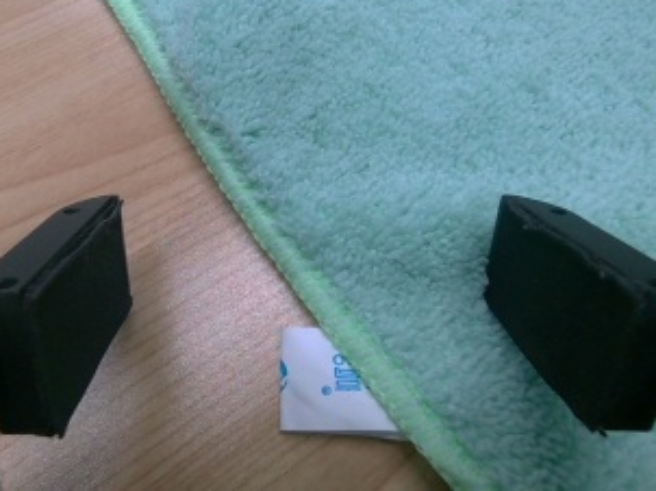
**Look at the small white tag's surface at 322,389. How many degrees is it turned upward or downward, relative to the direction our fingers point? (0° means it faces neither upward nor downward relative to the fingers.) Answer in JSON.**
{"direction": "up", "degrees": 40}

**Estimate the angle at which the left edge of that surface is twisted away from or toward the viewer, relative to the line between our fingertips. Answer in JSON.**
{"direction": "away", "degrees": 3}

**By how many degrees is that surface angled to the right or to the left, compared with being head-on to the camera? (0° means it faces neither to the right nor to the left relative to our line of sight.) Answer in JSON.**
{"direction": "right", "degrees": 2}

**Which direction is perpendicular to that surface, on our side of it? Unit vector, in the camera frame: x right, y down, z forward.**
[0.04, -0.36, -0.93]

